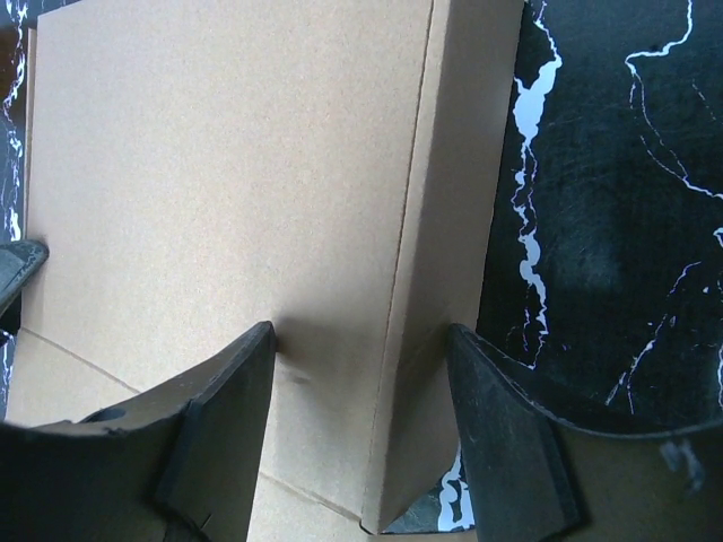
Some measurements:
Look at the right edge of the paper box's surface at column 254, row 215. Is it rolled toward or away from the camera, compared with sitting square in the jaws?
Toward.
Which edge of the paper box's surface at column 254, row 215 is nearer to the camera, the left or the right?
Right.
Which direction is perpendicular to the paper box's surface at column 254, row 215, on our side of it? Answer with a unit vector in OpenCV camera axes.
(-0.56, 0.00, -0.83)
